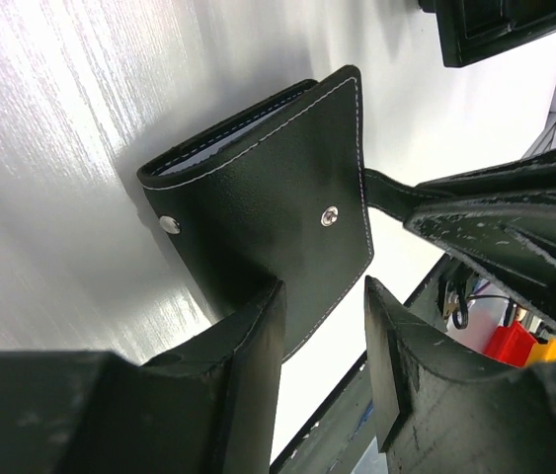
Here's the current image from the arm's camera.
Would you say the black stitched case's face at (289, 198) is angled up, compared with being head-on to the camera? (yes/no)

no

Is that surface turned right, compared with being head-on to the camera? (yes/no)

yes

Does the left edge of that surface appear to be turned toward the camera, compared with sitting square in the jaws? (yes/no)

yes

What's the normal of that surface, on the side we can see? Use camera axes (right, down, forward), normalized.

[0.62, 0.41, -0.67]

